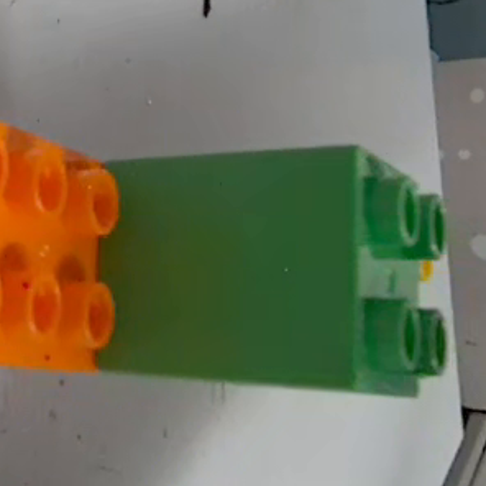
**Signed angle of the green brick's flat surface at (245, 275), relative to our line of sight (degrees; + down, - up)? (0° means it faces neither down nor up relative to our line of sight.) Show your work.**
Normal (right, down, forward): (-0.33, -0.06, -0.94)
Result: -2

